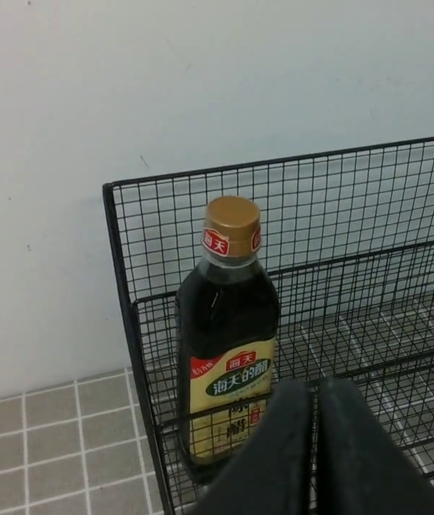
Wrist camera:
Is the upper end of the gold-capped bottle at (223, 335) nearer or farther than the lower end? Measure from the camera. nearer
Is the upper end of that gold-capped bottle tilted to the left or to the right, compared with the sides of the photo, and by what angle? 5 degrees to the right
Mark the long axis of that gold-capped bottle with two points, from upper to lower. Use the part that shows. (236, 196) and (210, 483)
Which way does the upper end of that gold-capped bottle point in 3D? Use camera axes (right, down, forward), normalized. x=0.06, y=-0.81, z=-0.58
